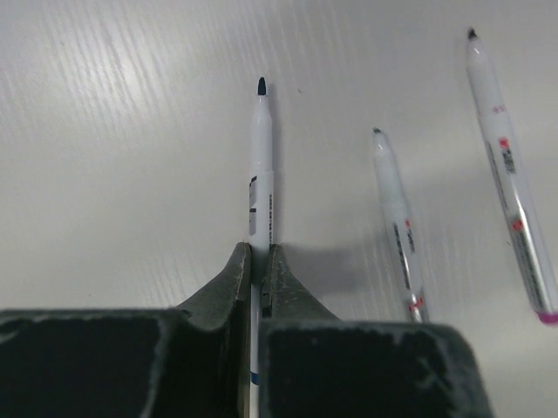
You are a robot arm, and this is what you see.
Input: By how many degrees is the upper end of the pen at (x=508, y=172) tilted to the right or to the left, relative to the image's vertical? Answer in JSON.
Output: {"direction": "left", "degrees": 16}
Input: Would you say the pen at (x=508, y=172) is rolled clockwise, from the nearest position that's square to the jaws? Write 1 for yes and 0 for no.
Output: 0
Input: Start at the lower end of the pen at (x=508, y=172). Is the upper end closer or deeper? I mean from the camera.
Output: Closer.
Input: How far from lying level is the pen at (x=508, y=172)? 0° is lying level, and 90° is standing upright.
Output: 0°.
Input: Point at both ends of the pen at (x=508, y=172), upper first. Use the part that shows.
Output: (x=468, y=29) and (x=550, y=323)
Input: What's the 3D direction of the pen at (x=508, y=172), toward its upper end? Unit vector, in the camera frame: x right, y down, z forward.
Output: [-0.38, -0.91, -0.18]
